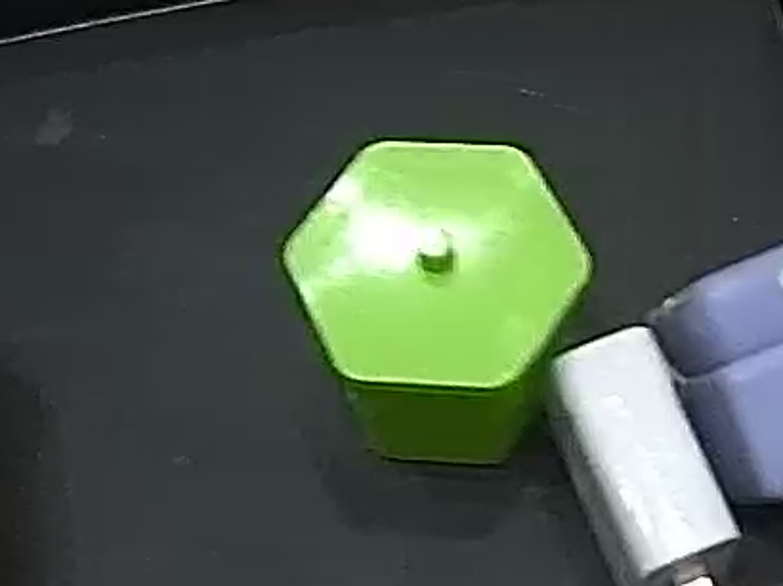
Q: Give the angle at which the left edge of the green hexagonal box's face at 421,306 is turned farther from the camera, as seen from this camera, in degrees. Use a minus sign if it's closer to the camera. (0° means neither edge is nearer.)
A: 4
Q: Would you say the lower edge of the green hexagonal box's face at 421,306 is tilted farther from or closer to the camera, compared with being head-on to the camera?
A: Closer.
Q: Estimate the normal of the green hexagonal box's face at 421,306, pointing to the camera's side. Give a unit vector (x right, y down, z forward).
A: (-0.09, -0.44, -0.89)
